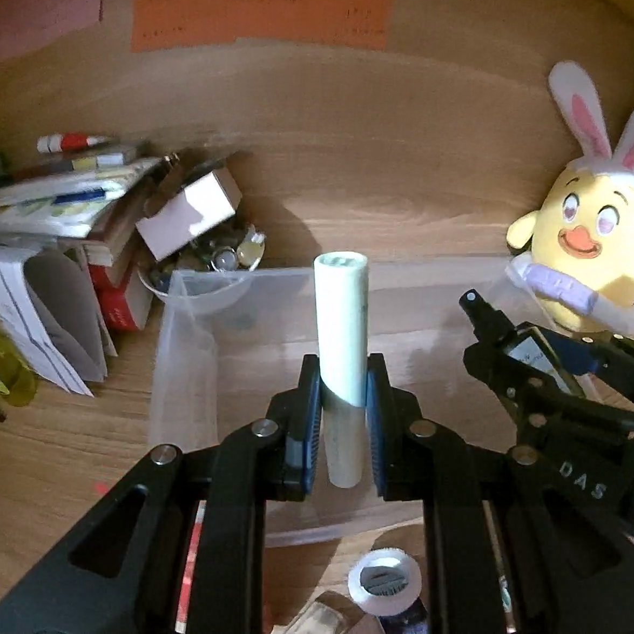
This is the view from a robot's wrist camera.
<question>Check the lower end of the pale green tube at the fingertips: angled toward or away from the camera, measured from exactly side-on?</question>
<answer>away from the camera</answer>
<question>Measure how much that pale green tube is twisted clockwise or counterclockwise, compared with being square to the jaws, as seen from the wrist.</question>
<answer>1° counterclockwise</answer>
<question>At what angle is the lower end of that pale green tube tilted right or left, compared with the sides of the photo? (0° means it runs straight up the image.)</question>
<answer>1° right</answer>
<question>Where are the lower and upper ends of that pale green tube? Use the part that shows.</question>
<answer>[346, 487] and [342, 251]</answer>
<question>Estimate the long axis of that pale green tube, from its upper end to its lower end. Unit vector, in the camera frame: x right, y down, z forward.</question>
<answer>x=0.04, y=0.93, z=0.37</answer>
